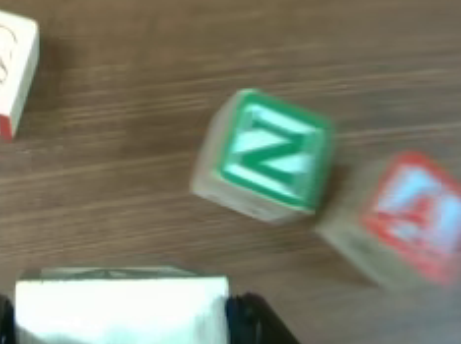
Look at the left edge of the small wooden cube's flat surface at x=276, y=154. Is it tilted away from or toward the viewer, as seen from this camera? Toward the viewer.
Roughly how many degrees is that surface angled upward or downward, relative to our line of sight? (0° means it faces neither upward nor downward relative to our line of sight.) 6 deg upward.
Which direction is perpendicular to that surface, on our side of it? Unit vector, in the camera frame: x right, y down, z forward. [0.24, -0.07, -0.97]
